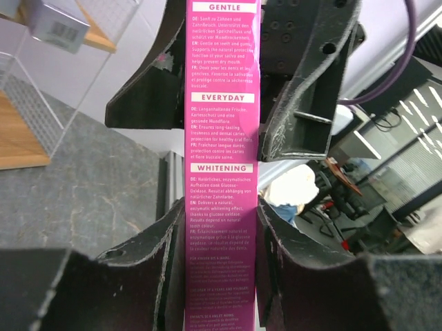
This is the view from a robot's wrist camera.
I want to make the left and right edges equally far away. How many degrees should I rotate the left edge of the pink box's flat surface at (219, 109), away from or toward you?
Turn it 2° away from me
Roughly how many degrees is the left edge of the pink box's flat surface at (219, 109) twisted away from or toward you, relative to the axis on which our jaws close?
3° toward me
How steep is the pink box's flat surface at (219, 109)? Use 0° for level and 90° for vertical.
67°
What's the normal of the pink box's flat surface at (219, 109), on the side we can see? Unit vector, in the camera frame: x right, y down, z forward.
[0.04, 0.05, -1.00]
